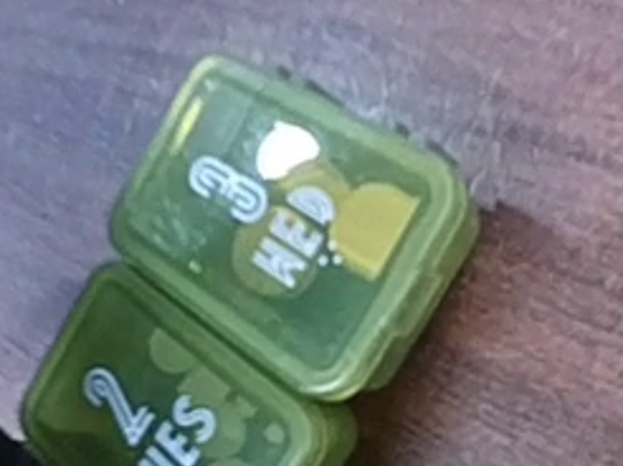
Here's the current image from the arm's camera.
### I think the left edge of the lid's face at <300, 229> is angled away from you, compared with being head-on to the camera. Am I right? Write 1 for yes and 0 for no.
1

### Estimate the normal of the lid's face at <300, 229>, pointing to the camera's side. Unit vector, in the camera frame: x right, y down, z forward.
(-0.38, -0.20, -0.90)

